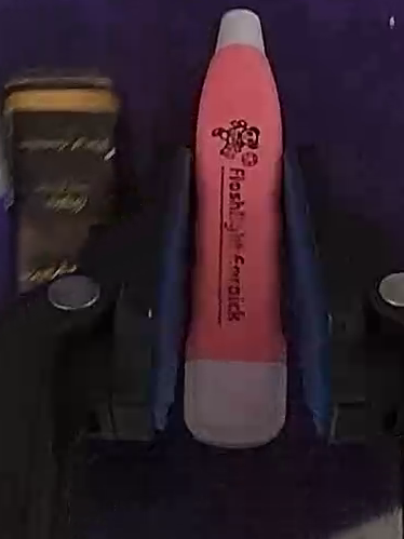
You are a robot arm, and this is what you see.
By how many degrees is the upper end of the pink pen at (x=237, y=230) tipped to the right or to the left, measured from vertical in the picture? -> right by 1°
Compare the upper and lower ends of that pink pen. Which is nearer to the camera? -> lower
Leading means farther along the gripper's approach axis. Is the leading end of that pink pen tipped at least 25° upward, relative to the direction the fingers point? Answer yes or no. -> yes
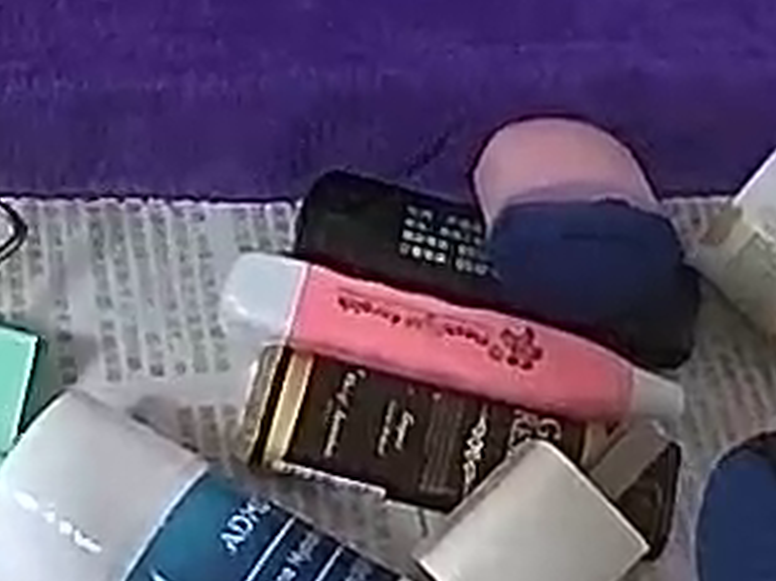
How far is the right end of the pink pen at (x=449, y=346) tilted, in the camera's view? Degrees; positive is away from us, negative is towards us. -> 8
